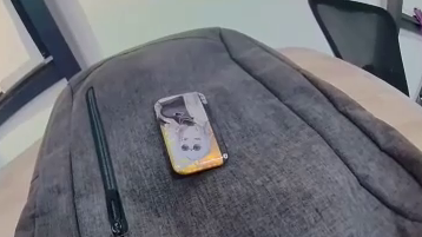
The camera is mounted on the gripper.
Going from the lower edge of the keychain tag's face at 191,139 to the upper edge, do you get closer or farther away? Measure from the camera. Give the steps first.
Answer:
Normal (right, down, forward): [0.13, -0.56, -0.82]
Result: Farther away.
